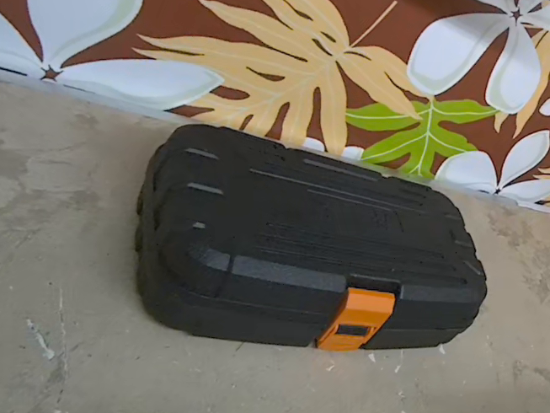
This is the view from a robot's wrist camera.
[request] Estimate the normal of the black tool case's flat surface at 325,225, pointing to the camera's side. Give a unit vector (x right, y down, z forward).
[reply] x=0.40, y=-0.69, z=-0.61
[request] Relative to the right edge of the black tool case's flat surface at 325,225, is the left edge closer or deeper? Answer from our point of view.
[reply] closer
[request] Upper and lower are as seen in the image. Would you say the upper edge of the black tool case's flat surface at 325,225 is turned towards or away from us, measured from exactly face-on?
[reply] away
